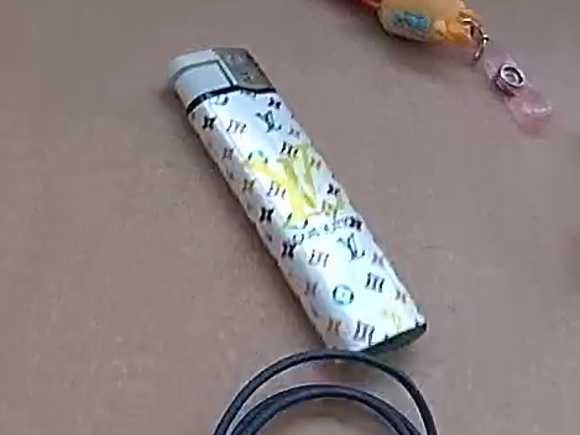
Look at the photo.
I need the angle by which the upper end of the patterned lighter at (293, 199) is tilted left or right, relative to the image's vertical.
31° left
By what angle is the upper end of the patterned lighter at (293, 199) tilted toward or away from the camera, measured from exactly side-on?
25° away
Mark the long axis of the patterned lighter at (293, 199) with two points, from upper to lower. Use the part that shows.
(196, 46) and (385, 355)
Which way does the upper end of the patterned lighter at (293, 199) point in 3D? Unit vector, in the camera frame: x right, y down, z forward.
x=-0.47, y=-0.80, z=0.38
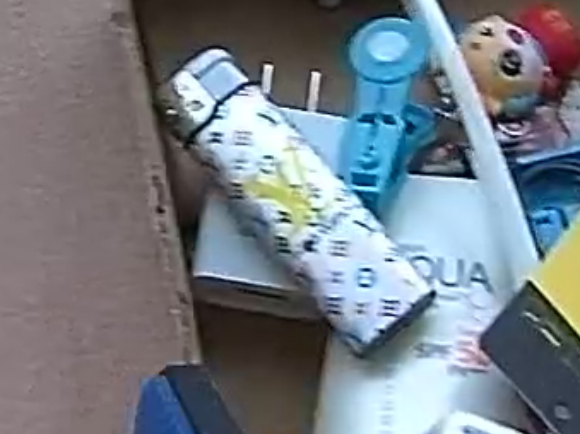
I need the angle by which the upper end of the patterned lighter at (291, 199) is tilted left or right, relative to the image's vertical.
38° left
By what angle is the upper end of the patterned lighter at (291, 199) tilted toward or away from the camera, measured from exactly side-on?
19° away
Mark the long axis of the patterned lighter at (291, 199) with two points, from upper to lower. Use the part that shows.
(183, 66) and (395, 335)
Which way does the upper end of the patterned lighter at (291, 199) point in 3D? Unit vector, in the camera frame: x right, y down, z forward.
x=-0.60, y=-0.74, z=0.30
